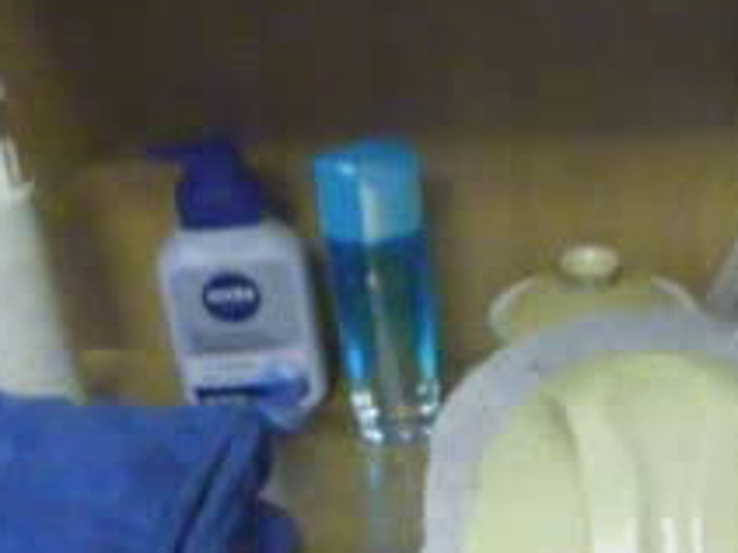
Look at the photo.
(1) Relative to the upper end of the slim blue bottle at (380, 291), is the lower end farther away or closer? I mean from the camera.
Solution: farther away
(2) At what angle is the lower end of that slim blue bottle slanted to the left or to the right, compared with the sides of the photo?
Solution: 8 degrees to the right
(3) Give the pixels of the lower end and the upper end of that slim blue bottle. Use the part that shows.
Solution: (402, 440) and (362, 141)
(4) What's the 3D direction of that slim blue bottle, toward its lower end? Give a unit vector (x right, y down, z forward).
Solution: x=0.10, y=0.85, z=0.52
